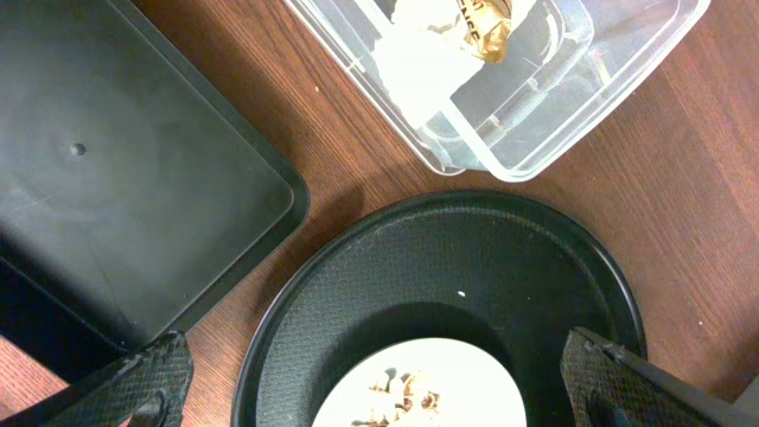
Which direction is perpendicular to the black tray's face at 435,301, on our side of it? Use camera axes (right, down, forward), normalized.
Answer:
(0.22, 0.10, -0.97)
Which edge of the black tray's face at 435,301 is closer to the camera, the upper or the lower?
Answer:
The upper edge.
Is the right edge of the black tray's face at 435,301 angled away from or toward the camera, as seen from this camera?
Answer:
Away from the camera.
